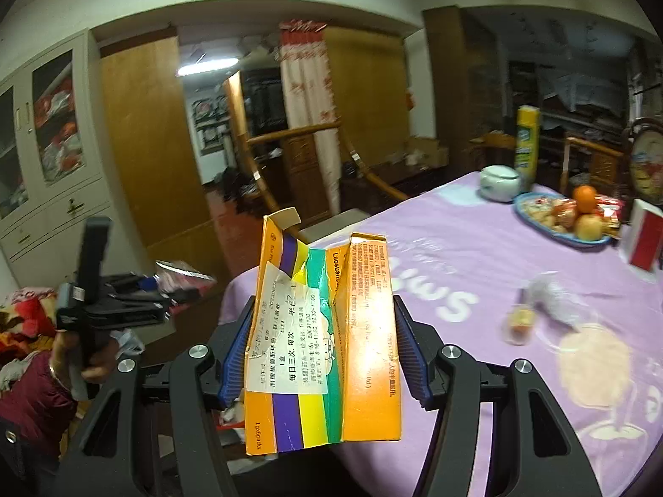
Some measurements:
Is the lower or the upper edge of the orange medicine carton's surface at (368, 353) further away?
upper
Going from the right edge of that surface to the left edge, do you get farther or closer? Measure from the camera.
closer
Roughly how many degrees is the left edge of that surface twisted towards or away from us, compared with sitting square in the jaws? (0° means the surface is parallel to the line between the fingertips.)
towards by 4°
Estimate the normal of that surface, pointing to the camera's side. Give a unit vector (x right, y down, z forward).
[0.09, -0.69, -0.72]
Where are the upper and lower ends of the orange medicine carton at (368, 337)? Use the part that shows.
(359, 232) and (372, 441)
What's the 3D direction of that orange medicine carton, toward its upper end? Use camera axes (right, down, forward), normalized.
[0.01, -0.72, 0.70]
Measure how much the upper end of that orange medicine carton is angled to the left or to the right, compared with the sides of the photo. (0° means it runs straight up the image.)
left by 4°
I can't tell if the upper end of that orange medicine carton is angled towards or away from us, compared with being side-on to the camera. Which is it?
away
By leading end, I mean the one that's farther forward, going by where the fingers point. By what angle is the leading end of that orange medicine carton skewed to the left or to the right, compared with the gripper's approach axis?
right by 1°
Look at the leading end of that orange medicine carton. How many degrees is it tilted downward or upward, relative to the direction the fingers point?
up by 28°
